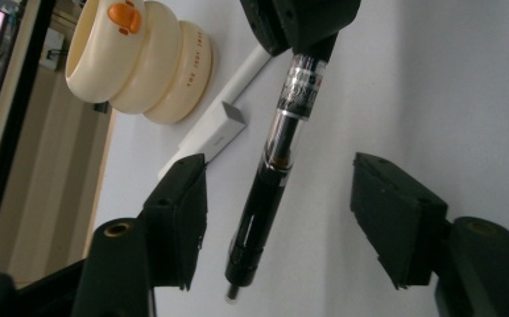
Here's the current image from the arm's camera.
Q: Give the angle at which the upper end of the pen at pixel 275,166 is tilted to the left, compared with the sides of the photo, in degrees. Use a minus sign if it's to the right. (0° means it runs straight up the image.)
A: -18
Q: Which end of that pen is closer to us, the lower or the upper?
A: The upper end.
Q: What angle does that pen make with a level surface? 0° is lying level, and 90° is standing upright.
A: 8 deg.
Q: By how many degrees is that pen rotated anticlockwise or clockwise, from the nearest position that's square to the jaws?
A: 16 deg clockwise.
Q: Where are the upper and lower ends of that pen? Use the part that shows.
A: 319,30 and 230,301
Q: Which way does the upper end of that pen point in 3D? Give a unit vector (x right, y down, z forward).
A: (0.29, -0.93, -0.23)
